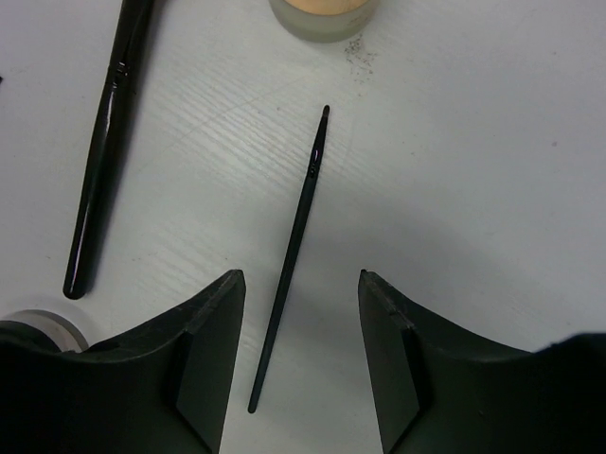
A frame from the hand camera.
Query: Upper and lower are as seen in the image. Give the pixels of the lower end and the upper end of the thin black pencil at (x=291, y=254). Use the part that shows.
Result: (x=250, y=412) and (x=329, y=106)
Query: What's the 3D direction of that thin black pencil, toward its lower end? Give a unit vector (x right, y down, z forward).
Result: [-0.25, 0.96, 0.08]
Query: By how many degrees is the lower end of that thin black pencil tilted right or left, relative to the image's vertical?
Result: 14 deg left.
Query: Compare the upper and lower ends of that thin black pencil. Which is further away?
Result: Lower.
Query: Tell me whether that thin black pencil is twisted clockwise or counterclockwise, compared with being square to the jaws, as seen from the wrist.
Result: Clockwise.
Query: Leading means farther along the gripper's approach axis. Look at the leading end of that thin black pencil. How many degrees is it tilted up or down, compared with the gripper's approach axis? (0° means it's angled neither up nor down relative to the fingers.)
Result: 46 deg up.
